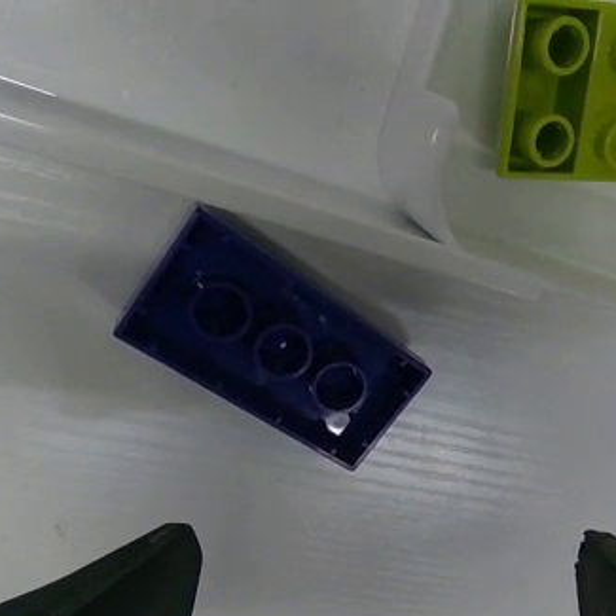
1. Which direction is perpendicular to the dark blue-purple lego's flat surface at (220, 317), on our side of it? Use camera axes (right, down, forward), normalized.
[0.21, 0.30, -0.93]
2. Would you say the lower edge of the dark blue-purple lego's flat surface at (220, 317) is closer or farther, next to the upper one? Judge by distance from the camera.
farther
